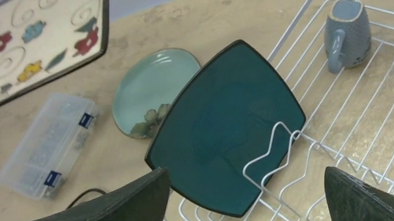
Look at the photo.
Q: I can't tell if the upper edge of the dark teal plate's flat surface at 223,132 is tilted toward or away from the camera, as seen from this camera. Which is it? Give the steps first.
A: Normal (right, down, forward): [0.45, 0.24, -0.86]
Result: Toward.
